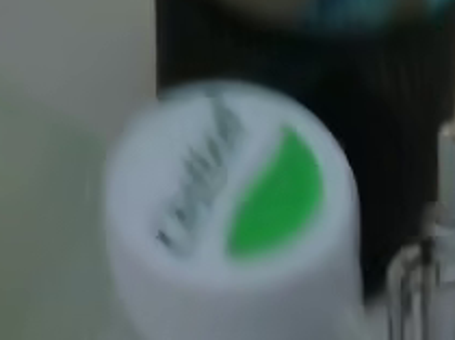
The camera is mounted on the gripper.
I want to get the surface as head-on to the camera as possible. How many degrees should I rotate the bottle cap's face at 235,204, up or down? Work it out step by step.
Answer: Normal (right, down, forward): [-0.02, -0.72, -0.69]
Result: Turn it 45 deg down.
